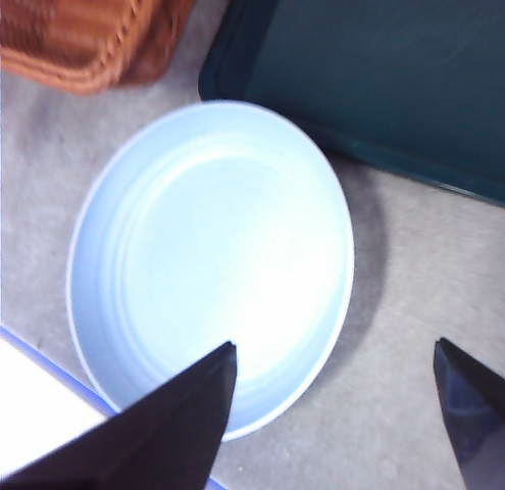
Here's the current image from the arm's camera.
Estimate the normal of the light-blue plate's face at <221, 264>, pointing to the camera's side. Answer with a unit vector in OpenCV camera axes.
(-0.50, -0.17, -0.85)

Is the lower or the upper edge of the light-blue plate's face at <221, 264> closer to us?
lower

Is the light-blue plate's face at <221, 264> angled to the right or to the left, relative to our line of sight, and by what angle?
34 deg left

